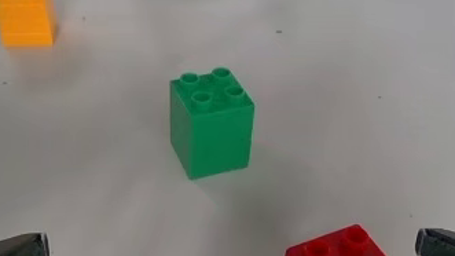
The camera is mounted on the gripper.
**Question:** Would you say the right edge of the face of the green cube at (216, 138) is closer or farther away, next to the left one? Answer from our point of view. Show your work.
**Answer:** Normal (right, down, forward): (0.35, 0.56, -0.75)
Result: farther away

